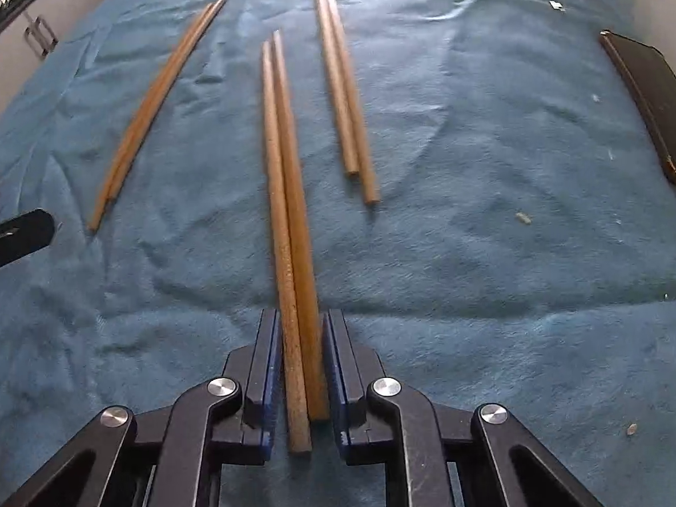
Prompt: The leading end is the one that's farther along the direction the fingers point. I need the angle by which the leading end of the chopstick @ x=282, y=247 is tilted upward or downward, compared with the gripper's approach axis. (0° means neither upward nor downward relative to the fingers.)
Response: 45° up

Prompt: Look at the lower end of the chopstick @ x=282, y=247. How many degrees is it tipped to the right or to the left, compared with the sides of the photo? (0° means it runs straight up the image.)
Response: 5° right

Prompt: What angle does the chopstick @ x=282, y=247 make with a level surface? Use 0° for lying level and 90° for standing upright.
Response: 1°

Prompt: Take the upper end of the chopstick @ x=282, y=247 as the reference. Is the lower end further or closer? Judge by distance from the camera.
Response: closer

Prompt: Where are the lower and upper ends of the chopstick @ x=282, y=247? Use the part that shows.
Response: x=303, y=452 and x=265, y=42

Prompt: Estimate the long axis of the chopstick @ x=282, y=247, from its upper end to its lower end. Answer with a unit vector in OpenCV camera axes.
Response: (0.16, 0.89, -0.43)

